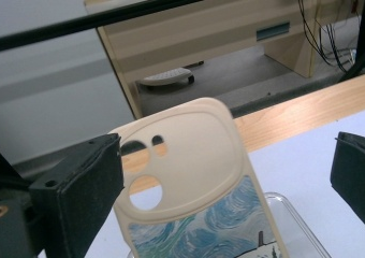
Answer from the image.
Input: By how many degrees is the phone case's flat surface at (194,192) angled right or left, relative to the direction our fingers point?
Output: 4° right
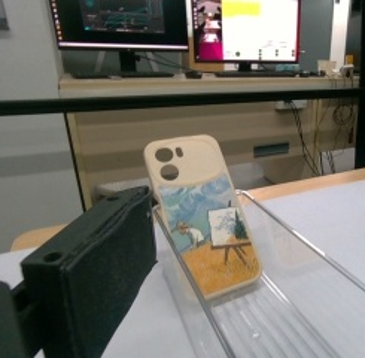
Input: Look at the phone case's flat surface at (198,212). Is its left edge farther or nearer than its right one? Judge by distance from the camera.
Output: nearer
